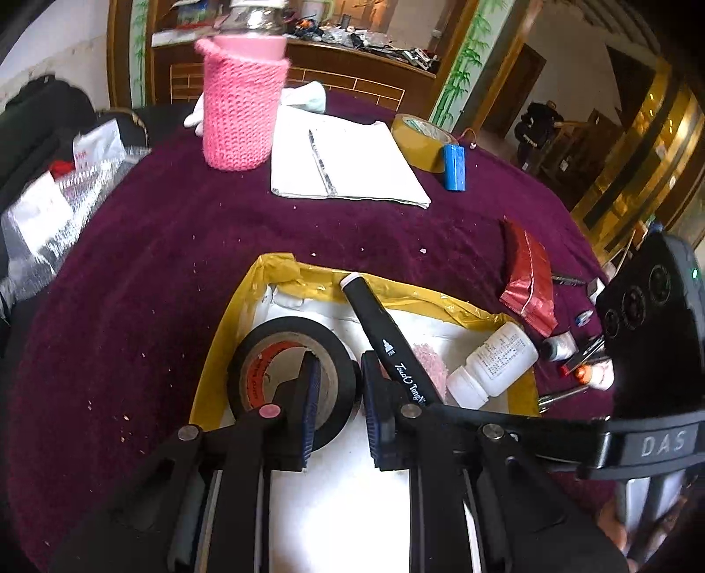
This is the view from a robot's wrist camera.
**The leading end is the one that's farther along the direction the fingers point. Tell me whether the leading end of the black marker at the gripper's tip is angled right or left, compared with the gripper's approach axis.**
Left

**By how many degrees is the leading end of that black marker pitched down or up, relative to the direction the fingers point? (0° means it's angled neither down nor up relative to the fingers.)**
Up by 36°

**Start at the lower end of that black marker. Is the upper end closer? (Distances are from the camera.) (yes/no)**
No

